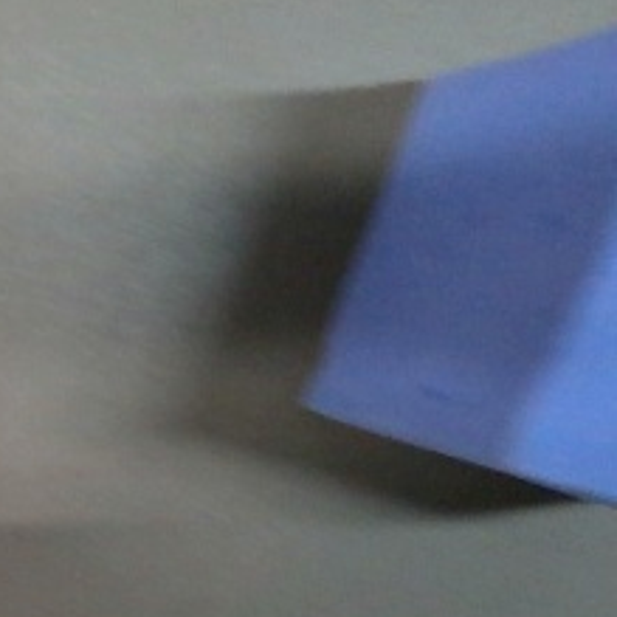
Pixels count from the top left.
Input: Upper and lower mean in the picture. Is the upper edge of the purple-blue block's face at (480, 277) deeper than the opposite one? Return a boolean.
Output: True
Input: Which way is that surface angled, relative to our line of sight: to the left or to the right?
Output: Left.
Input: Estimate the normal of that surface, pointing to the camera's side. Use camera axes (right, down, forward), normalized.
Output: (-0.85, -0.32, -0.42)
